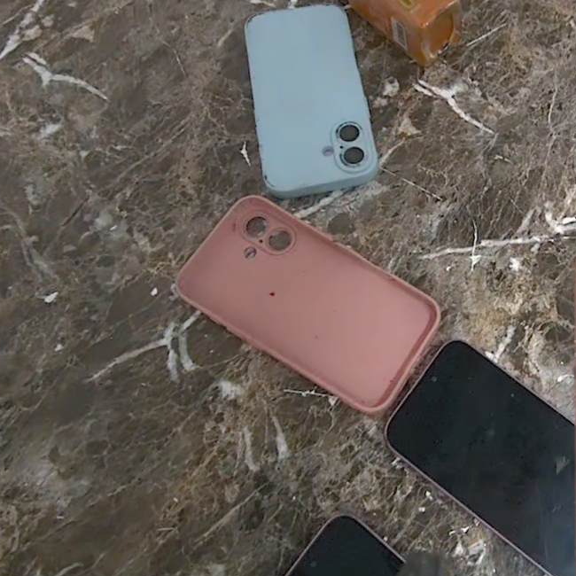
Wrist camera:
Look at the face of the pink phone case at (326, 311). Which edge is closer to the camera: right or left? Right
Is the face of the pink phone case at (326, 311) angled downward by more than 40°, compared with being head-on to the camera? No
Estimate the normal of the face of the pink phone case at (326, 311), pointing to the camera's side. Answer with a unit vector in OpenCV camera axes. (-0.21, -0.38, -0.90)
